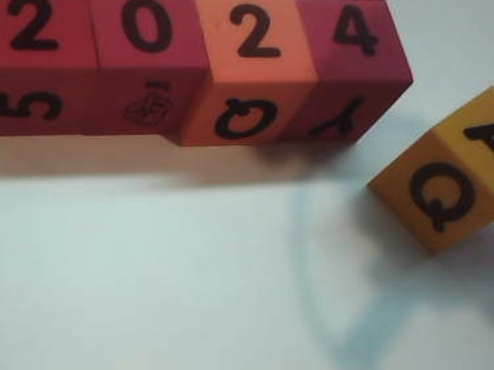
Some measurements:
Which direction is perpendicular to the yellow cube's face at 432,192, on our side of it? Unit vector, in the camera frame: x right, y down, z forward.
x=-0.68, y=0.41, z=-0.61
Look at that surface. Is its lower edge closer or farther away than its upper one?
farther away
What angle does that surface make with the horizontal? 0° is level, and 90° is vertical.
88°
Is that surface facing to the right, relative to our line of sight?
nope
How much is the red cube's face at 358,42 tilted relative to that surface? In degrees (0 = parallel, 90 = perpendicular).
88°
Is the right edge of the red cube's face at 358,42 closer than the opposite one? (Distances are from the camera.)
nope
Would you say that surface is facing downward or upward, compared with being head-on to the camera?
up
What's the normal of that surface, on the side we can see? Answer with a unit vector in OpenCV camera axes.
x=0.37, y=-0.49, z=-0.79
